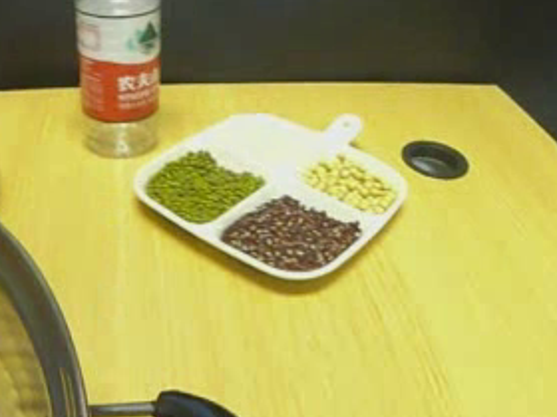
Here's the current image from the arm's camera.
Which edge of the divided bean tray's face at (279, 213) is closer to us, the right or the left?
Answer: The left edge
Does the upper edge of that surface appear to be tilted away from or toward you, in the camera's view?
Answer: Away from me
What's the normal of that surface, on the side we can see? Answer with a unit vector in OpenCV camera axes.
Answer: x=0.10, y=-0.76, z=-0.65
